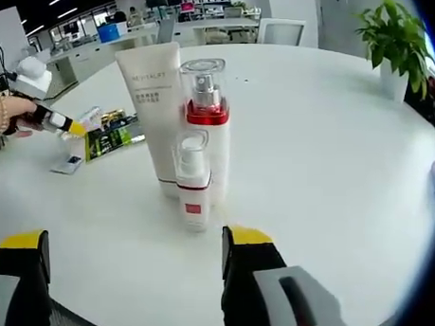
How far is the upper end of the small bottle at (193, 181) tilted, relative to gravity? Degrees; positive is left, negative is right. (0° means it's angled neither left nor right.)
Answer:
-2
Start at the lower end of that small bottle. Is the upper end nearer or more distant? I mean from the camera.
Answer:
Nearer.
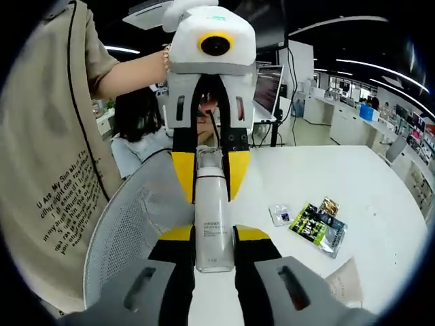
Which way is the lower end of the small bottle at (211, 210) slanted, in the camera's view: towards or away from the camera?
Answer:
Towards.
